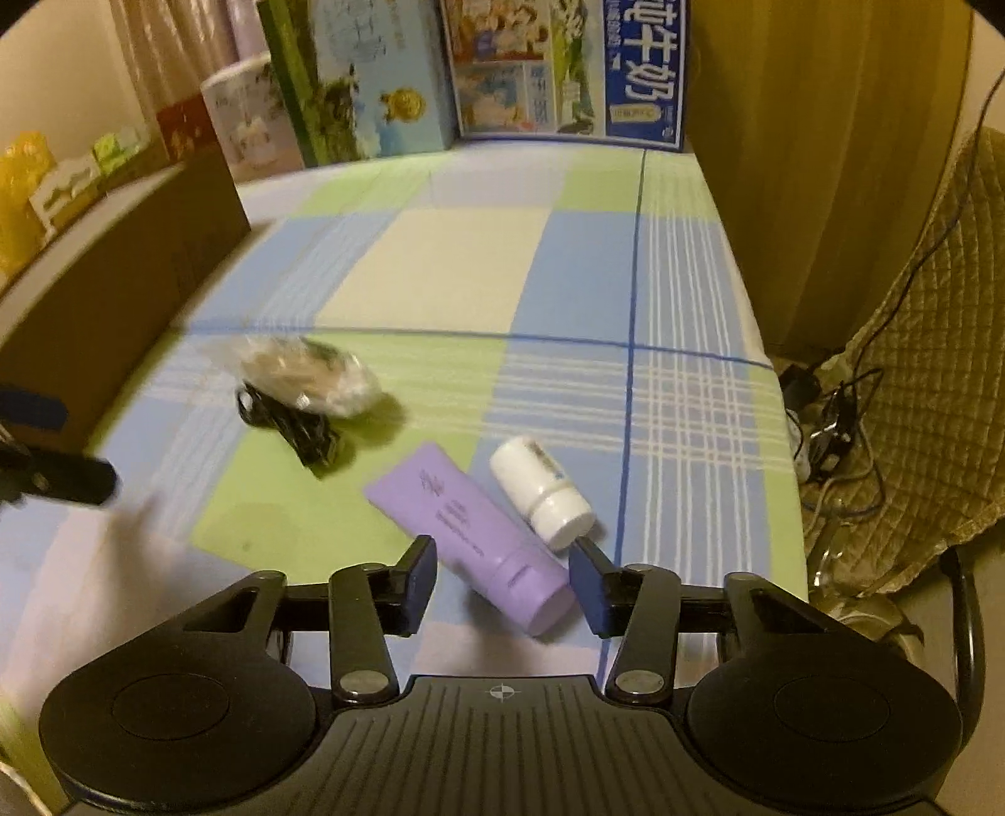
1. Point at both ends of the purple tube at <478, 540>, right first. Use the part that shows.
<562, 621> and <396, 457>
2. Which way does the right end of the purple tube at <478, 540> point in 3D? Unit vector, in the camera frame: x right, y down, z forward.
x=0.63, y=0.43, z=-0.64
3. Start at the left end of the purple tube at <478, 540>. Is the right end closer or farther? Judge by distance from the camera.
closer
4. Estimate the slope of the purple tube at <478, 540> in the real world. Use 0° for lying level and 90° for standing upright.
10°
